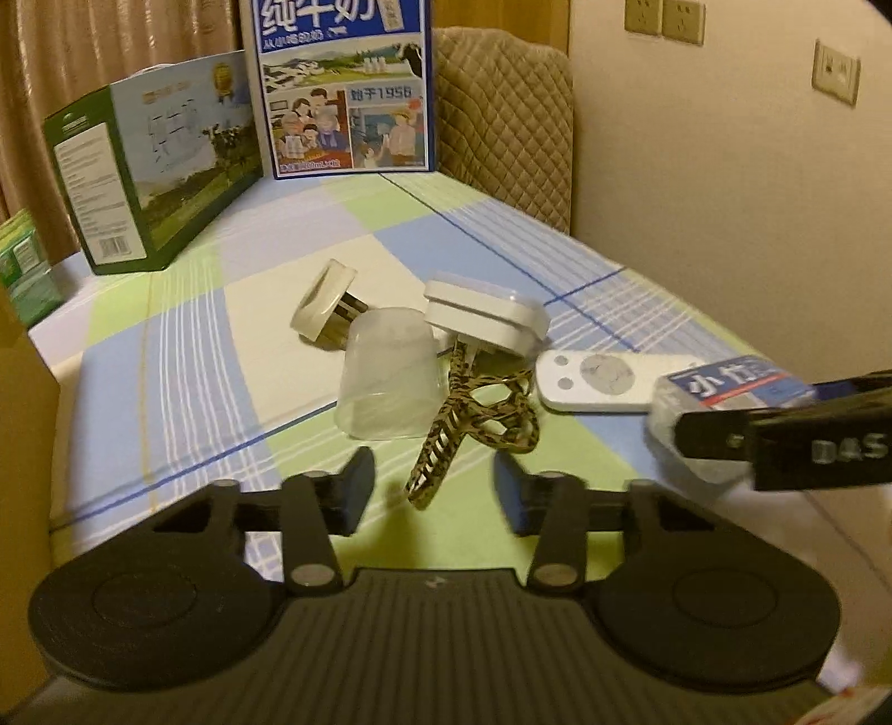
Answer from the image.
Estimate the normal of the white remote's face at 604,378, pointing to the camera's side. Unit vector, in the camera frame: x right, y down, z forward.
[-0.02, -0.68, -0.73]
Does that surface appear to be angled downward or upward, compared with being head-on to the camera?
Up.
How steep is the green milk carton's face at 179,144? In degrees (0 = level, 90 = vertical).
90 deg.
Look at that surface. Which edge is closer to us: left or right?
Left.
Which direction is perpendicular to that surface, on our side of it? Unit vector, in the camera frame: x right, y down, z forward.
[1.00, 0.04, -0.04]
